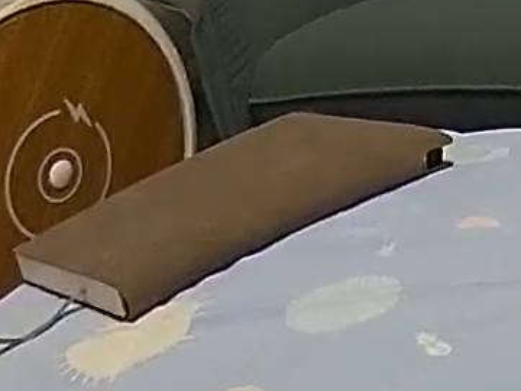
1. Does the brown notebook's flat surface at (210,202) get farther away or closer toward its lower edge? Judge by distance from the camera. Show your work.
Normal (right, down, forward): (-0.18, -0.92, -0.34)
Result: Closer
